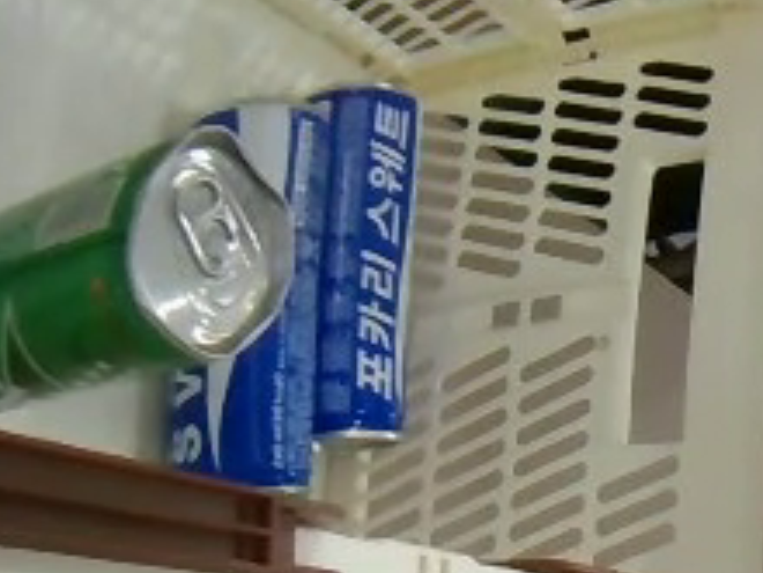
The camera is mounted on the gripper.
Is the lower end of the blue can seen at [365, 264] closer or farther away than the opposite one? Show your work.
Ends: lower [360, 444]; upper [380, 84]
Axis, upper to lower (right, down, forward): (-0.01, 0.98, -0.19)
Result: Closer.

